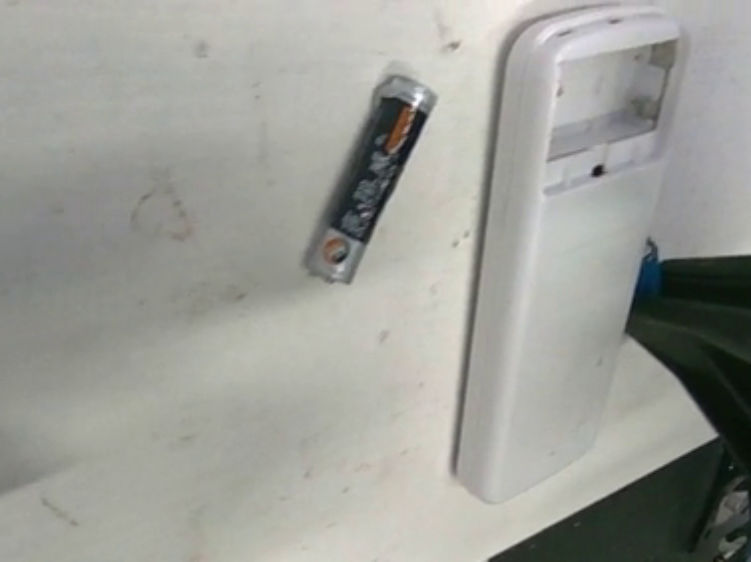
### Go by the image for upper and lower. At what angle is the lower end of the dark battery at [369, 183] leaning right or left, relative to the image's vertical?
left by 24°

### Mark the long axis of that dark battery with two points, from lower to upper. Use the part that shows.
[326, 279] and [415, 80]

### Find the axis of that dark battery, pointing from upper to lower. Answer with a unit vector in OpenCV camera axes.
[-0.43, 0.90, 0.09]

